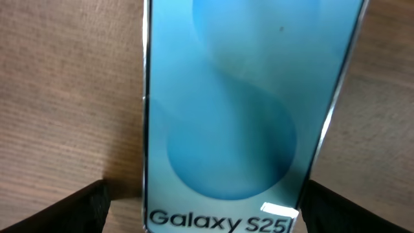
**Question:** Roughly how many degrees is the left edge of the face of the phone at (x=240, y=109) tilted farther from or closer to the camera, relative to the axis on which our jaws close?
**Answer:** Closer by 3 degrees.

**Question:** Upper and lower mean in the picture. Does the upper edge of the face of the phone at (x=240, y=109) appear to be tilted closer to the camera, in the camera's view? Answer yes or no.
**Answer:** Yes.

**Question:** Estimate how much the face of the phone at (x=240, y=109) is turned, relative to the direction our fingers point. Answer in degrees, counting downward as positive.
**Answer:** -8

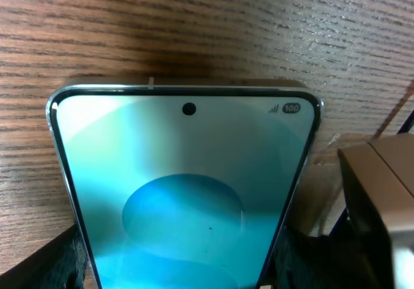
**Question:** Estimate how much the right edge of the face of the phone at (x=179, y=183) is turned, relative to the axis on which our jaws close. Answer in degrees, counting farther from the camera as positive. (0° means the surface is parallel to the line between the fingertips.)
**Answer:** 4

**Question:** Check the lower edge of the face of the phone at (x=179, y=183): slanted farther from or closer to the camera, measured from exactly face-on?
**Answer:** Farther.

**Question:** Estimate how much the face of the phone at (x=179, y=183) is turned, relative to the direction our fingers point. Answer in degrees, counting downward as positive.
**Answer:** 6

